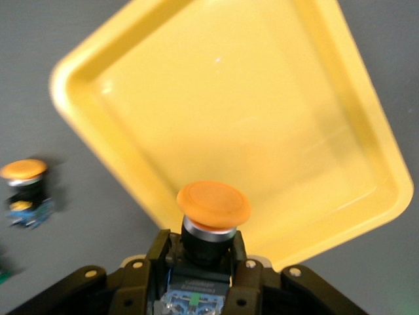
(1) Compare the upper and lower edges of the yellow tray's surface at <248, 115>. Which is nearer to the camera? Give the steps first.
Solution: Normal (right, down, forward): x=-0.03, y=0.36, z=-0.93
Result: Upper.
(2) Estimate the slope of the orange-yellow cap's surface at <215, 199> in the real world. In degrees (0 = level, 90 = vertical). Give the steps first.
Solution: Normal (right, down, forward): x=0.15, y=-0.88, z=-0.44
Up: x=-0.04, y=0.38, z=-0.93
Result: 86°.
